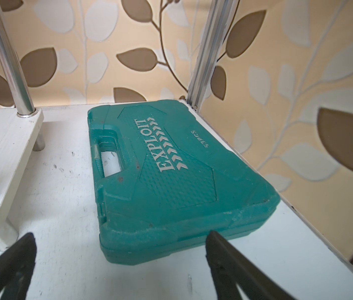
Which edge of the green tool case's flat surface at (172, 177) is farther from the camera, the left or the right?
Right.

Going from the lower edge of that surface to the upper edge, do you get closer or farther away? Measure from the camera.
Farther away.

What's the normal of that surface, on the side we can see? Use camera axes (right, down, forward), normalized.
(0.21, -0.76, -0.61)

